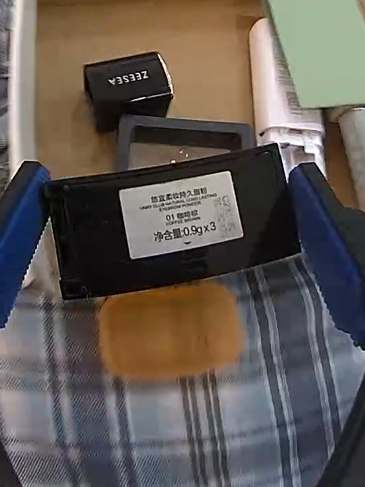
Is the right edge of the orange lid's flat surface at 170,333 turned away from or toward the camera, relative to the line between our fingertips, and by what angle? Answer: 6 degrees away
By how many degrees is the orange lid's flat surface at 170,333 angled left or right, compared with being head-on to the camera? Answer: 7 degrees right
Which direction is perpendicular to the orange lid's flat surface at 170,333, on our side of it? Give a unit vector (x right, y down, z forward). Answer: (0.14, -0.19, -0.97)
